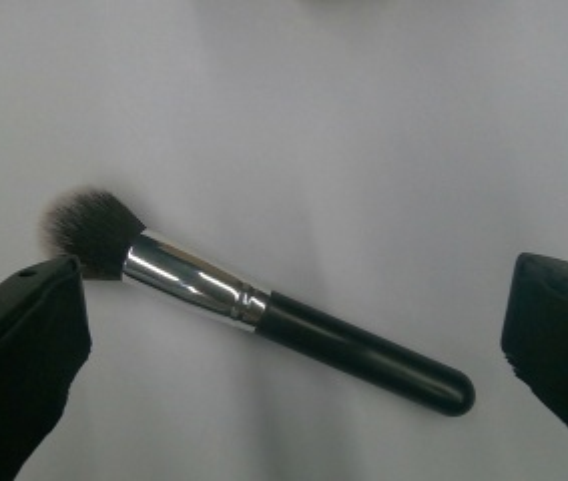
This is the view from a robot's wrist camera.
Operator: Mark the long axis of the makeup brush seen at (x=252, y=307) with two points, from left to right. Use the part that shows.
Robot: (x=44, y=215) and (x=472, y=403)
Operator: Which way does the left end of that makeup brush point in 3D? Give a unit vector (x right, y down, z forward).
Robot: x=-0.92, y=-0.40, z=-0.04
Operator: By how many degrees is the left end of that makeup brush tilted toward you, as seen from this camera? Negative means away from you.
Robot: 3
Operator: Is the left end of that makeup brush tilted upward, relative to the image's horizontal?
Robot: Yes.
